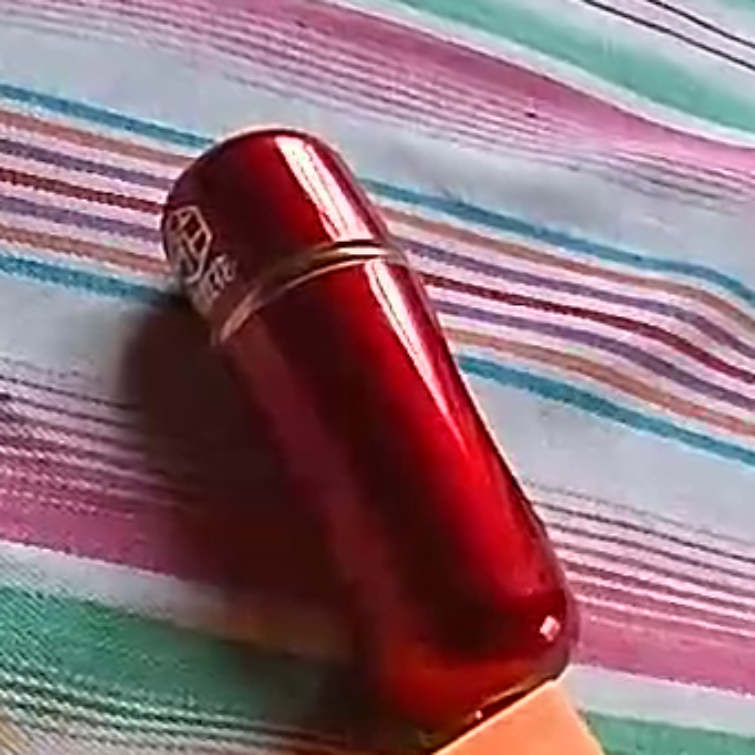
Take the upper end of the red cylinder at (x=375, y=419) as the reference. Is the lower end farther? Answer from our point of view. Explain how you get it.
Ends: lower (x=494, y=712); upper (x=235, y=136)
Axis, upper to lower (right, down, forward): x=0.39, y=0.84, z=-0.36
Result: No
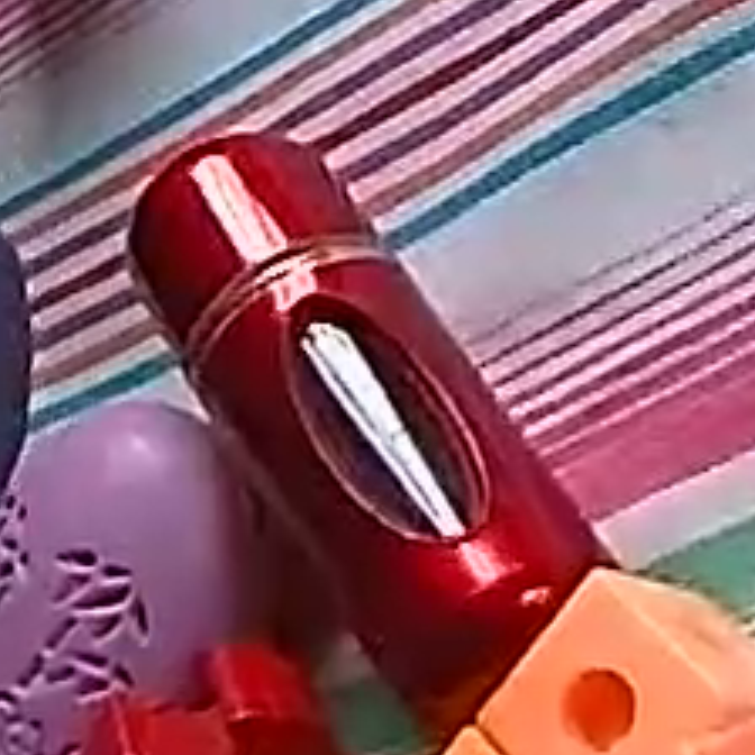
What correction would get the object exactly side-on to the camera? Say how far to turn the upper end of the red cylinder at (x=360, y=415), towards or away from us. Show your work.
Ends: upper (x=198, y=140); lower (x=531, y=685)
Axis, lower to upper (right, down, forward): x=-0.45, y=-0.75, z=0.47
Result: Turn it towards us by 28 deg
